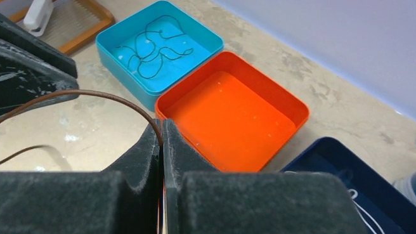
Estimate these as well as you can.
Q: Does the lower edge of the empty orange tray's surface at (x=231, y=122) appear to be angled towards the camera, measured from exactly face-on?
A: yep
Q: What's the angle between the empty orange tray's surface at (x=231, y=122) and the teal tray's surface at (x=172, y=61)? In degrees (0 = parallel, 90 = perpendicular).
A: 0°
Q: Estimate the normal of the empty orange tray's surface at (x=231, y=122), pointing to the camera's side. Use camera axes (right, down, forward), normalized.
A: (0.12, -0.50, -0.86)
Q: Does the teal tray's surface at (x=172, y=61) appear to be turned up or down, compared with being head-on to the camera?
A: up
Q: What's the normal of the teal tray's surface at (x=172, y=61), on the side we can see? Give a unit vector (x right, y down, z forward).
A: (0.12, -0.50, -0.86)
